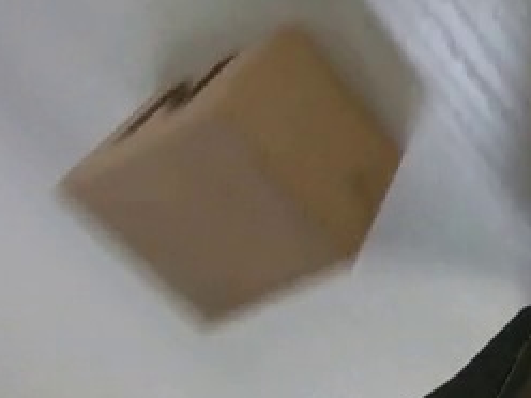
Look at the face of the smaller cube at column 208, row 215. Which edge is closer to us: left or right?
right

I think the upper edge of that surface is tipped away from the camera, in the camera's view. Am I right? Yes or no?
no

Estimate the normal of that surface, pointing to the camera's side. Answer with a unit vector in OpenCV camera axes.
[-0.35, 0.52, -0.78]

